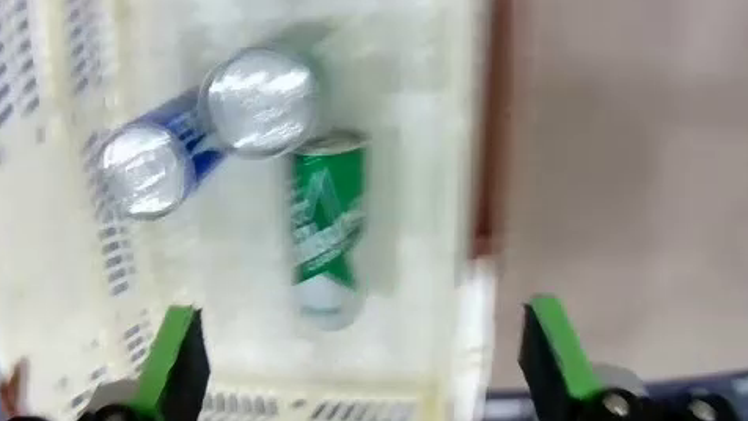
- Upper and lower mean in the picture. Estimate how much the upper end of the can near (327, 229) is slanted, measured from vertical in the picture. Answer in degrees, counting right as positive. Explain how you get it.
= Ends: upper (324, 130); lower (330, 329)
Result: -2
